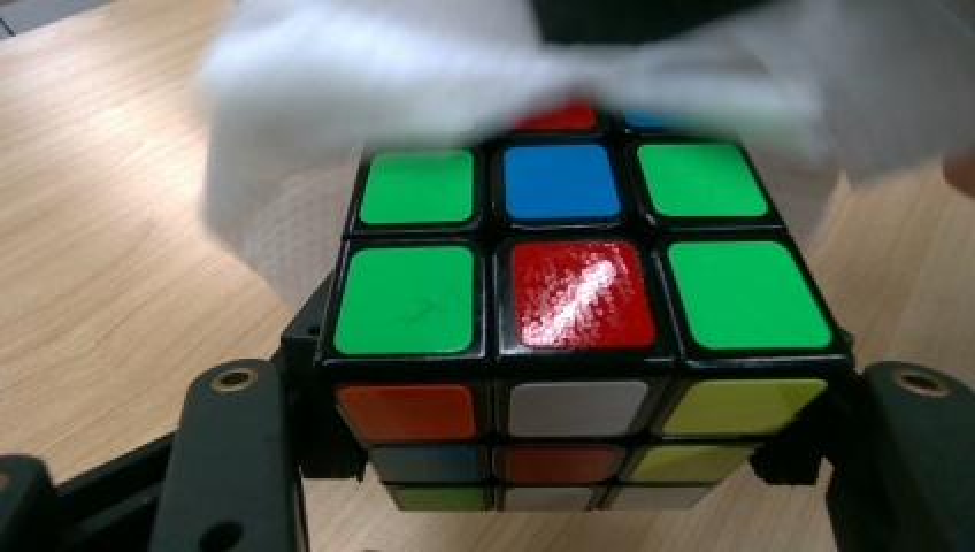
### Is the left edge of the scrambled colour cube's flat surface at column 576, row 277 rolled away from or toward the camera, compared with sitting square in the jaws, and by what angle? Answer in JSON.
{"direction": "away", "degrees": 1}

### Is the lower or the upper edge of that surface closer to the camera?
The lower edge.

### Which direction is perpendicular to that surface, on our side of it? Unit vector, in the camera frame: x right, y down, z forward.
(-0.01, -0.57, -0.82)

